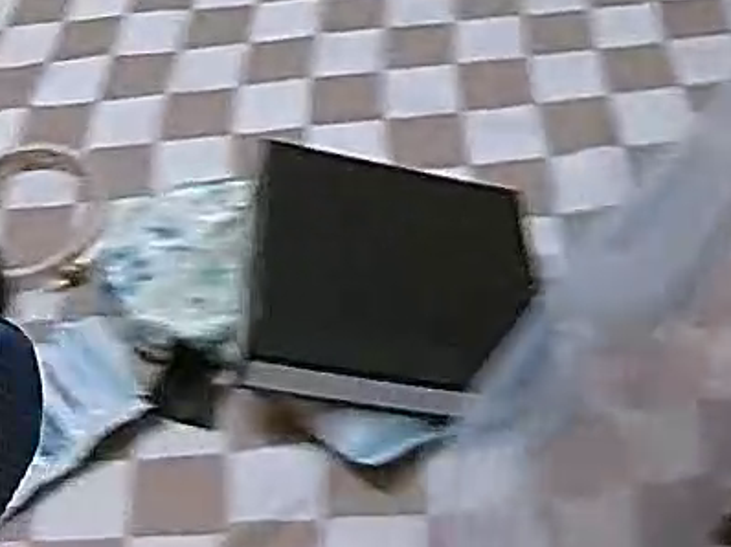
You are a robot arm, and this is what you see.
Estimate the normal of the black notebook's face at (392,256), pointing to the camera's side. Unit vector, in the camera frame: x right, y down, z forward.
(0.23, -0.54, -0.81)
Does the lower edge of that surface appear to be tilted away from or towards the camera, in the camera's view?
towards
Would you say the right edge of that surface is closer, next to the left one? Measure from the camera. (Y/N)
N
